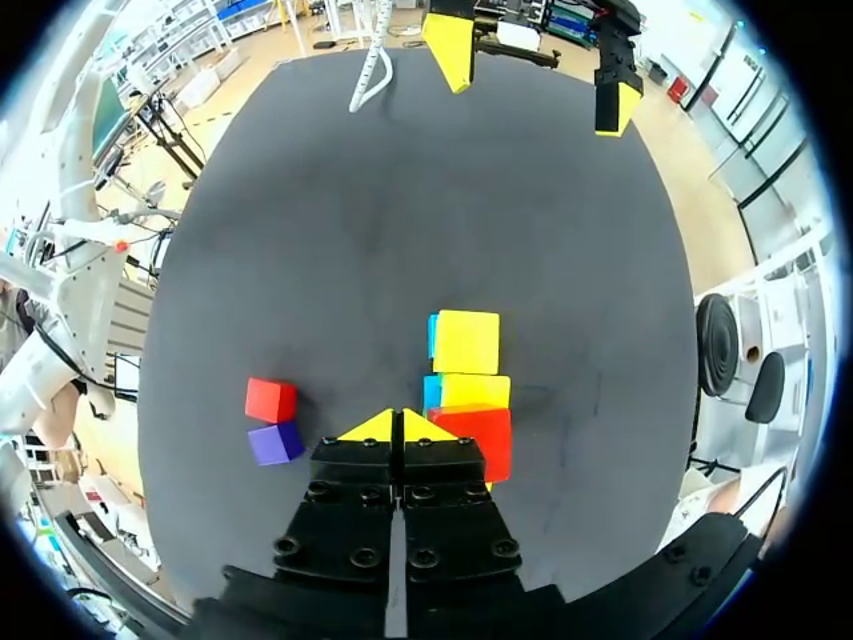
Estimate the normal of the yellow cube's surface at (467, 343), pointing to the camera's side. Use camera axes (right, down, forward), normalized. (0.00, -0.20, -0.98)
